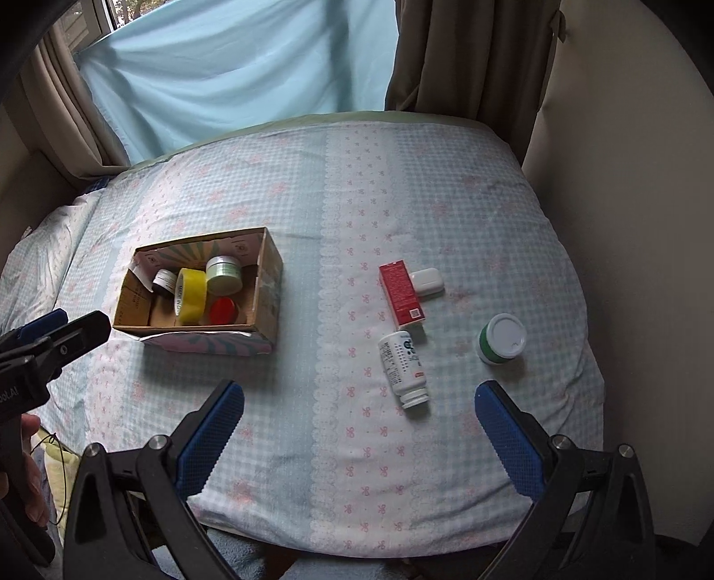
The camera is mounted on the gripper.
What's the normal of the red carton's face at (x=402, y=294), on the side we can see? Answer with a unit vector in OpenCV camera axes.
x=-0.09, y=-0.39, z=-0.92

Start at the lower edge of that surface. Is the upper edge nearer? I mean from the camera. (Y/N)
N

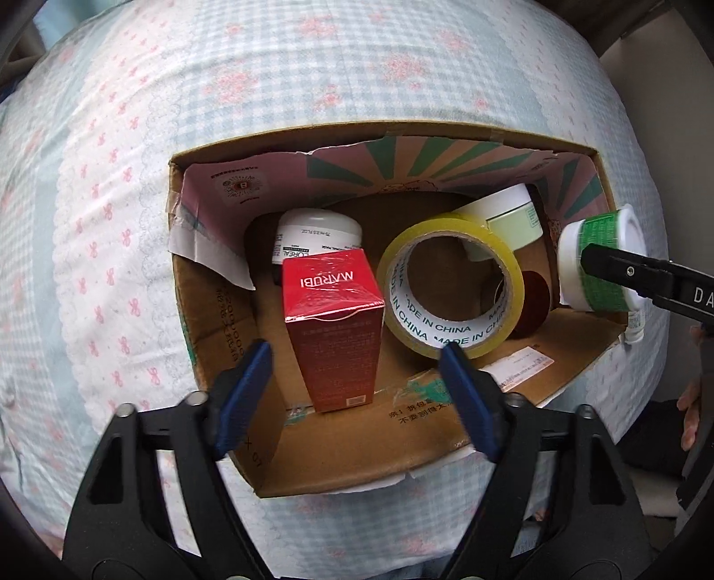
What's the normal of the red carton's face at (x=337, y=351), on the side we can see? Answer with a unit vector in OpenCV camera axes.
x=0.22, y=0.68, z=-0.70

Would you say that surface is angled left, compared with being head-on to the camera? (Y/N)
N

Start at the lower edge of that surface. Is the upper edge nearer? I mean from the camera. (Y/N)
Y

